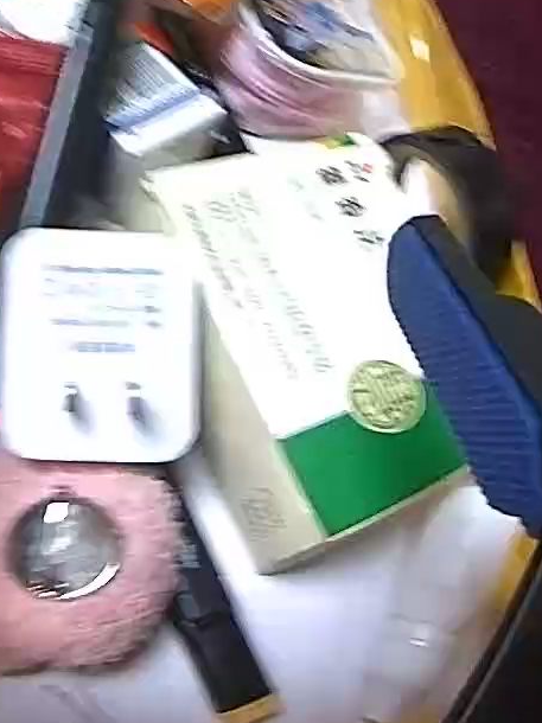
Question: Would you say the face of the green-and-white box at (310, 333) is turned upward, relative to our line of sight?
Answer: Yes

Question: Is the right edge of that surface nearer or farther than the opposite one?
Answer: Farther

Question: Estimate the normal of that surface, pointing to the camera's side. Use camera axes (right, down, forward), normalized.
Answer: x=0.33, y=-0.42, z=-0.84

